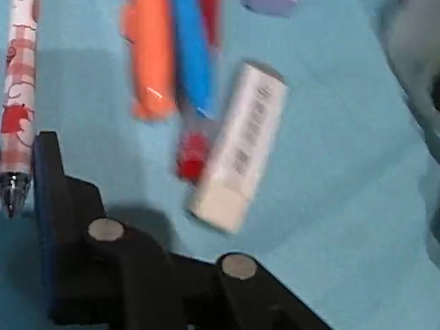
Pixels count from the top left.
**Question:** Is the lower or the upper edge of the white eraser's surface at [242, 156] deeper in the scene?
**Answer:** the upper edge

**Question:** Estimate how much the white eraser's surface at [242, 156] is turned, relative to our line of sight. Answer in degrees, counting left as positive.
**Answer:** -29

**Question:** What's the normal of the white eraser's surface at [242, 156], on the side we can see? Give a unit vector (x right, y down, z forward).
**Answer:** [0.42, -0.26, -0.87]

